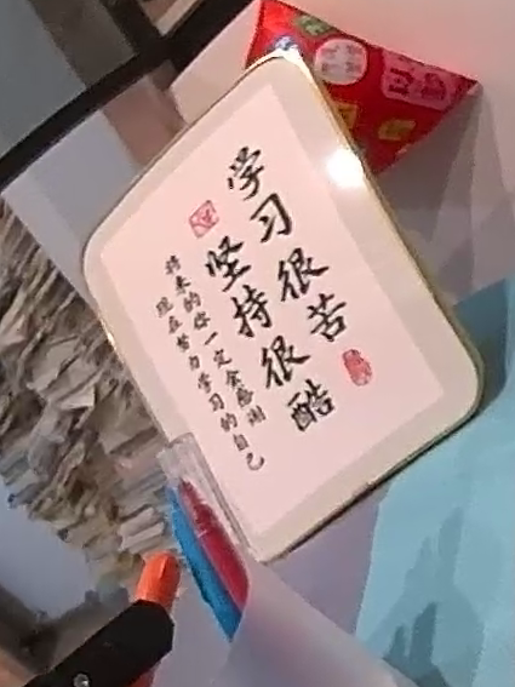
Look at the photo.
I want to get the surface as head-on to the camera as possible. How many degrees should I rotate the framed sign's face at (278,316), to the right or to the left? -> Turn it 28 deg right
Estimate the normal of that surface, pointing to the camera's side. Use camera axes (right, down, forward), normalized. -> [-0.50, 0.10, -0.86]
